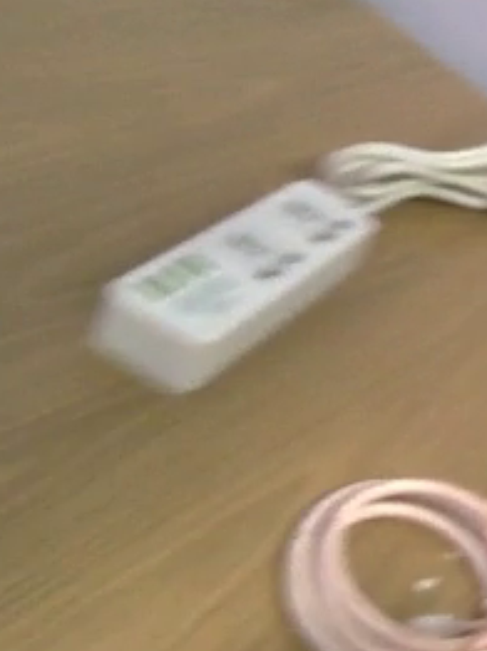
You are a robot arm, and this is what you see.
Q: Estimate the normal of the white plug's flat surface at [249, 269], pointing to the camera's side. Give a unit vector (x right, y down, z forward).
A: x=0.29, y=-0.71, z=-0.65
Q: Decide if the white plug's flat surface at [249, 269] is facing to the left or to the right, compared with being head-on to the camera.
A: Right
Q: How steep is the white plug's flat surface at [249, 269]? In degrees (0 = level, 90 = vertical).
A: 1°
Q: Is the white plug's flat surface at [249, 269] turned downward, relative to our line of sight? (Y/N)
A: N
